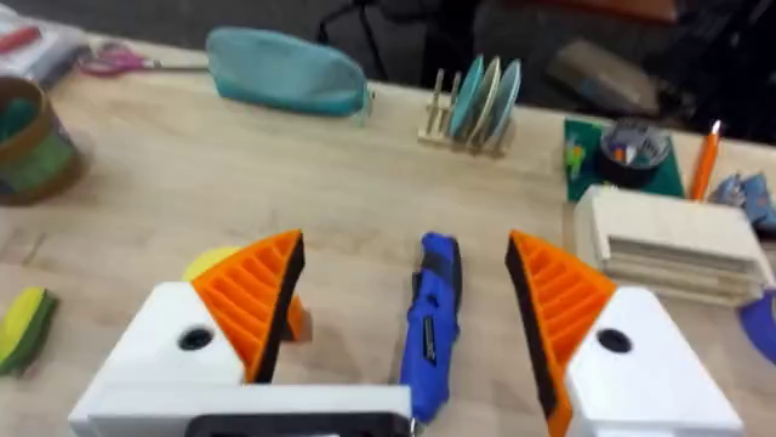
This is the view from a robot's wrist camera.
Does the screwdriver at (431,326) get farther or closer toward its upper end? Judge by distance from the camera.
farther
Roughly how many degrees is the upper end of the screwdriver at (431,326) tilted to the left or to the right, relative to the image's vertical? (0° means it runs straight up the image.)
6° right
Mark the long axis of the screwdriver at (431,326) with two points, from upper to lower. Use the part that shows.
(441,233) and (421,430)
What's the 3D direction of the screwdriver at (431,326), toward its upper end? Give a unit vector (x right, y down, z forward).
(0.16, -0.79, 0.59)
